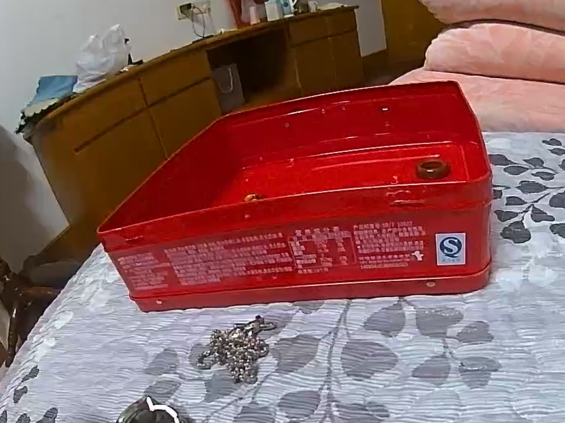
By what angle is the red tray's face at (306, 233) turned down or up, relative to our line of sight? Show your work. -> Normal (right, down, forward): (-0.27, 0.50, -0.82)
Result: 34 degrees down
